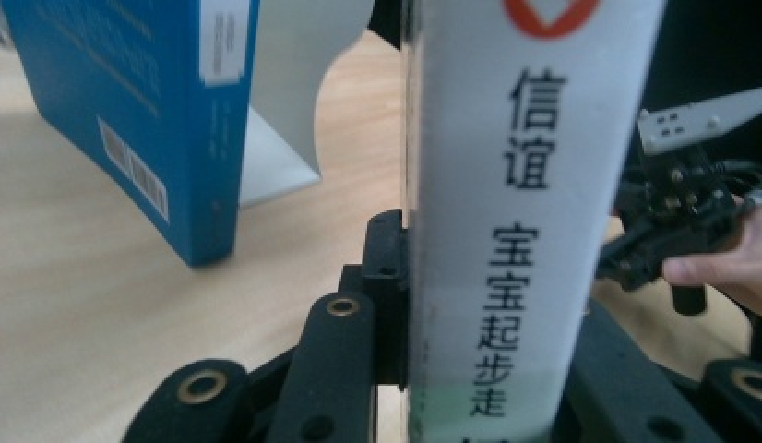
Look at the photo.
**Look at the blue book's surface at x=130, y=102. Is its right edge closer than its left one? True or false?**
true

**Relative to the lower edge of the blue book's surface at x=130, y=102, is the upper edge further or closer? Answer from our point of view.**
closer

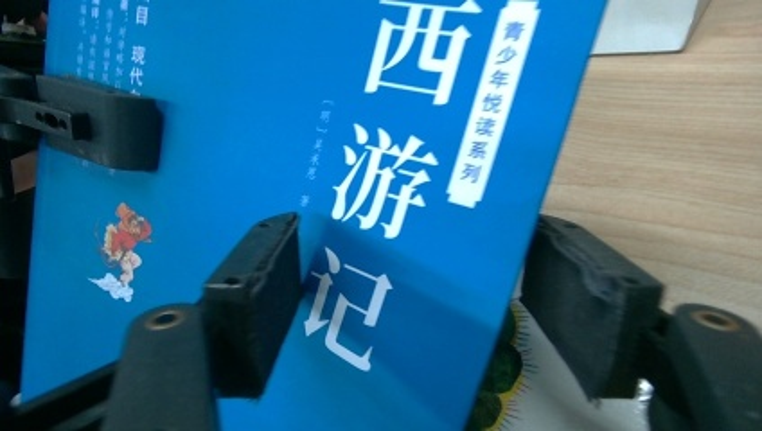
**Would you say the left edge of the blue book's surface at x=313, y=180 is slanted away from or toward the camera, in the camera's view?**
away

